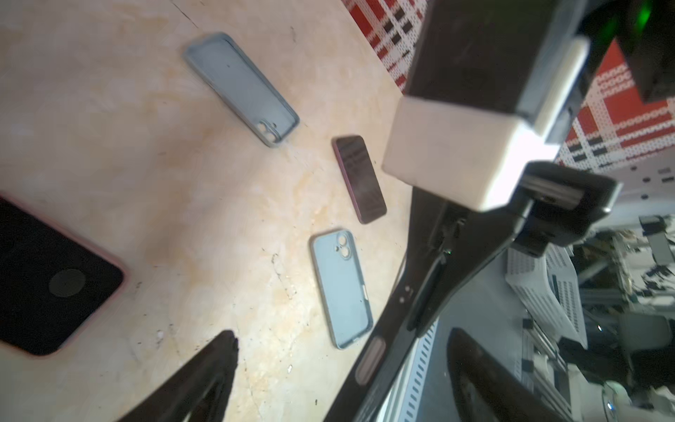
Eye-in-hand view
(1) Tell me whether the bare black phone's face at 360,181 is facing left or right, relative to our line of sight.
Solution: right
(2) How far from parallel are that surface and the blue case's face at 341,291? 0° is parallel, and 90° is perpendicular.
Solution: 3°
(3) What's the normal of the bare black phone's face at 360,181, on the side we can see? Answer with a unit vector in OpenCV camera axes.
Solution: [0.57, -0.19, -0.80]
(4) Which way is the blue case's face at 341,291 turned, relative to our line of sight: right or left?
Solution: right
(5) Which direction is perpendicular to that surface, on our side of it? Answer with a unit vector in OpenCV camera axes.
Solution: [0.58, -0.24, -0.78]
